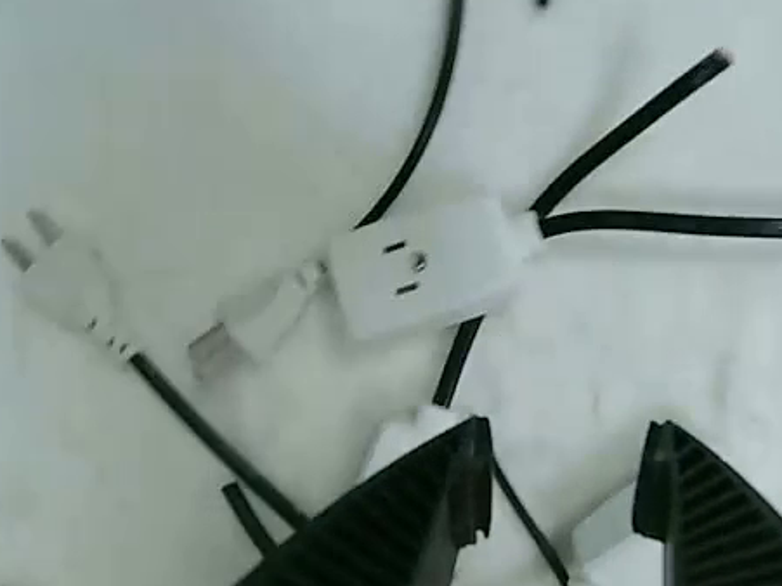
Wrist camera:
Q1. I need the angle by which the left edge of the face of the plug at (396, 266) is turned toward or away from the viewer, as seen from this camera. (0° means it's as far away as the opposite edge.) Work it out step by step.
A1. Normal (right, down, forward): x=-0.10, y=0.16, z=-0.98
Result: 5° away

